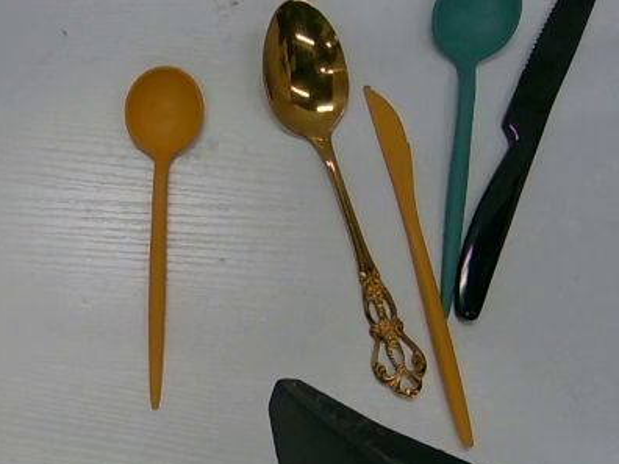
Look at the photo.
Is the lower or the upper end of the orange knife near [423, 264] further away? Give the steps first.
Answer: Ends: upper [378, 84]; lower [467, 447]
Axis, lower to upper (right, down, forward): (-0.22, -0.95, 0.24)
Result: the upper end
